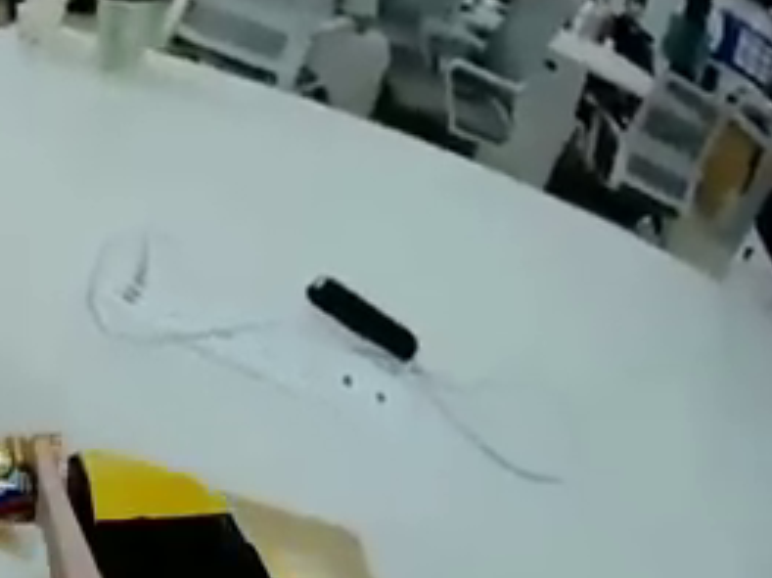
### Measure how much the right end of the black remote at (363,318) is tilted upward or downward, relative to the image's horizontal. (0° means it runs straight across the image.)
downward by 33°

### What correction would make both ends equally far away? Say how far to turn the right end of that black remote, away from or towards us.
turn it away from us by 7°

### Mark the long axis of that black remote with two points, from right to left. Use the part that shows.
(416,352) and (310,284)

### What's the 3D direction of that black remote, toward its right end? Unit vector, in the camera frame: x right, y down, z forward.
(0.85, 0.51, -0.11)

